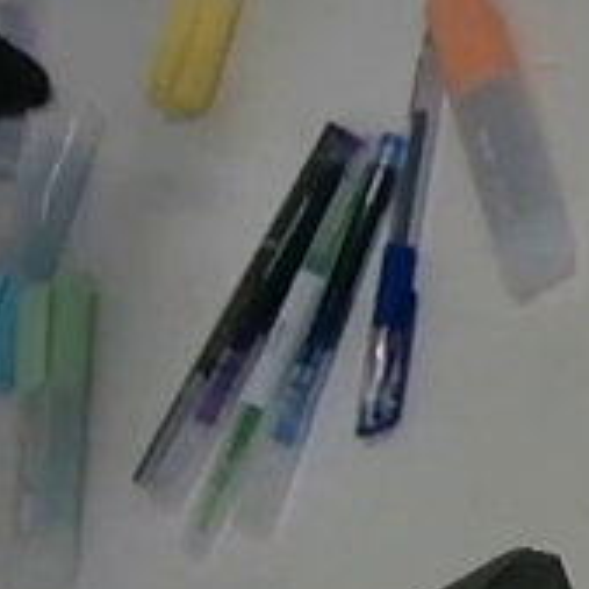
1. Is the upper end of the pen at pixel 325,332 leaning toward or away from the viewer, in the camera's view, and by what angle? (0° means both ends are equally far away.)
away by 3 degrees
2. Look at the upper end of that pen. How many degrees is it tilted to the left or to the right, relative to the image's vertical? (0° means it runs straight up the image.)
right by 21 degrees
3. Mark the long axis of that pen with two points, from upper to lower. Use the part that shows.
400,136 and 249,533
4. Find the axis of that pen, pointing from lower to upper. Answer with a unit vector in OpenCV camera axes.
[0.35, -0.94, 0.07]
